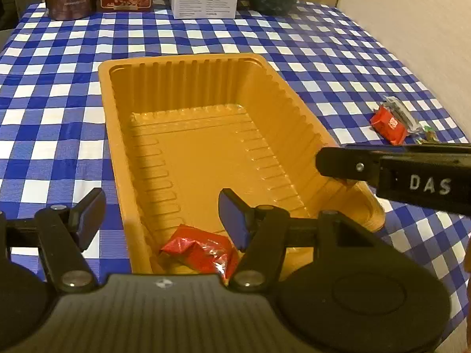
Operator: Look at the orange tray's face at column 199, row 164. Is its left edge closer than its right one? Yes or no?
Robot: Yes.
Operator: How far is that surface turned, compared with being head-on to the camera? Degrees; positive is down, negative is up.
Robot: -39
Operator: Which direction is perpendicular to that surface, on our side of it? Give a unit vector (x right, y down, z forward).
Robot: [0.24, -0.59, -0.77]
